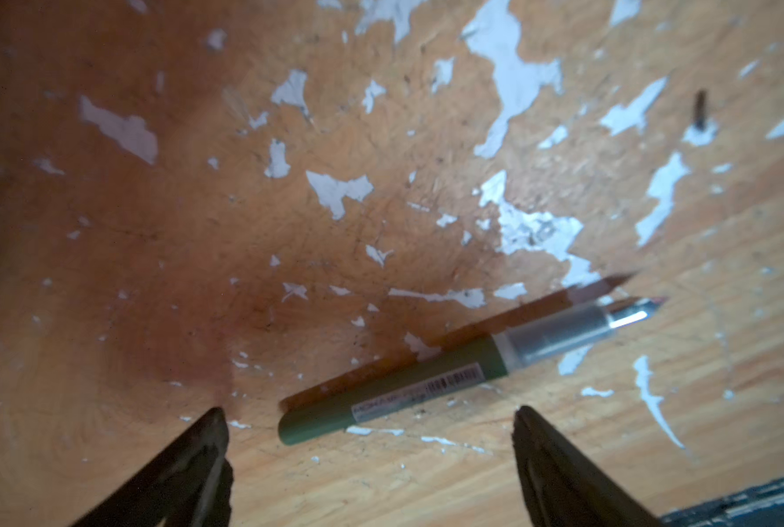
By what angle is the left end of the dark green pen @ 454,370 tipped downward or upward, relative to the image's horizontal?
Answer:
20 deg down
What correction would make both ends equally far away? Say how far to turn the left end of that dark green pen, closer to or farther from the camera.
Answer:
Turn it 5 deg closer to the camera
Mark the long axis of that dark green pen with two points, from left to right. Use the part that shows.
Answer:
278,432 and 662,295
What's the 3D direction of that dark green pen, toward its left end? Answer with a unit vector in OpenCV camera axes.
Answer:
[-0.91, 0.38, 0.13]
